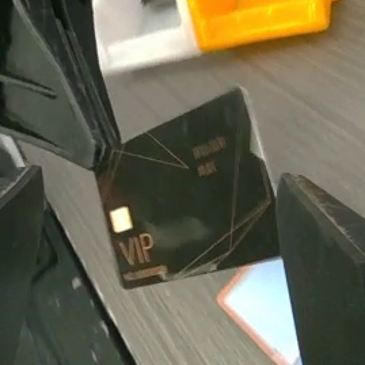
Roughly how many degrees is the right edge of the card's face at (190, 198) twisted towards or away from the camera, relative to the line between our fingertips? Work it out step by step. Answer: Normal (right, down, forward): [-0.67, 0.12, -0.73]
Line between the fingertips: [1.00, 0.00, 0.03]
Result: Towards by 44°
